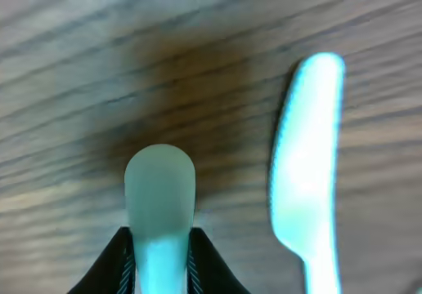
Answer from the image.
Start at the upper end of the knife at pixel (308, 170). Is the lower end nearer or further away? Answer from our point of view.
Further away.
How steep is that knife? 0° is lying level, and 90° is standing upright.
2 degrees.
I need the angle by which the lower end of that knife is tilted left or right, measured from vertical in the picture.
Left by 1 degree.
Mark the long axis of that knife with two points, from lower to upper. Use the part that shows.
(305, 292) and (310, 54)
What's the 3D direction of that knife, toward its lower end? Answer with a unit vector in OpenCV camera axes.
x=0.12, y=0.91, z=0.40
